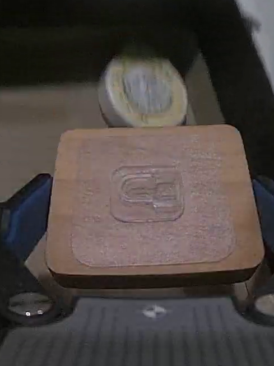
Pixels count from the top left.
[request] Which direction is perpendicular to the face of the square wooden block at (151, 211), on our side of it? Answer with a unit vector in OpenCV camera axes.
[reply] (-0.04, -0.53, -0.85)
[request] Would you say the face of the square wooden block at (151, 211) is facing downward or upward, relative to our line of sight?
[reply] up
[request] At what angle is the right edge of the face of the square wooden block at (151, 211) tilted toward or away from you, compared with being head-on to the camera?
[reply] toward by 1 degree
